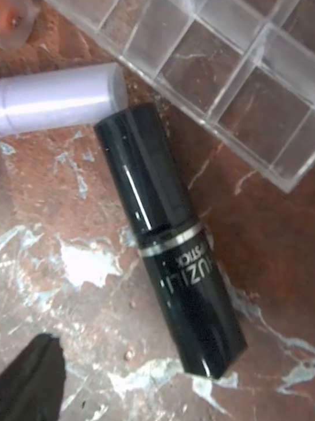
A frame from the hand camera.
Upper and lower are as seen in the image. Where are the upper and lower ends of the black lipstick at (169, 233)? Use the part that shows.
(121, 109) and (224, 375)
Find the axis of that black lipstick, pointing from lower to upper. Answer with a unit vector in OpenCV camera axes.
(-0.39, -0.91, -0.11)
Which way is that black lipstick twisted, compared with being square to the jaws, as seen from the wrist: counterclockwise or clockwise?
Counterclockwise
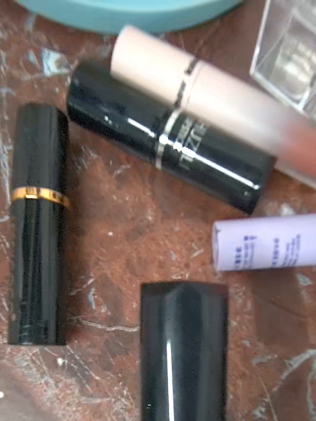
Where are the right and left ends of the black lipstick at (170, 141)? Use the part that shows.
(263, 190) and (68, 87)
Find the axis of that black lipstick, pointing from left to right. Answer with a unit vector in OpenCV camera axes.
(0.88, 0.42, -0.23)
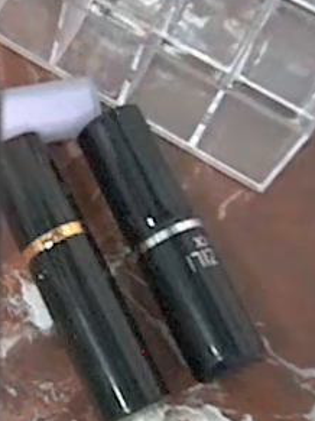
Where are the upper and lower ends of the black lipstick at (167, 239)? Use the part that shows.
(103, 112) and (234, 372)
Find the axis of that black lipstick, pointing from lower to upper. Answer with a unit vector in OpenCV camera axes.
(-0.45, -0.86, 0.26)
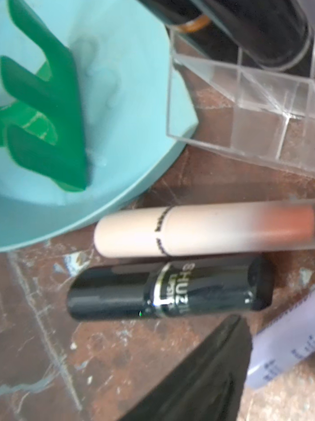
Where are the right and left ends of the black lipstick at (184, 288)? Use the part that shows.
(273, 279) and (66, 299)
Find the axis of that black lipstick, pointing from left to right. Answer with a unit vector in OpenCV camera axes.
(0.77, -0.06, -0.64)
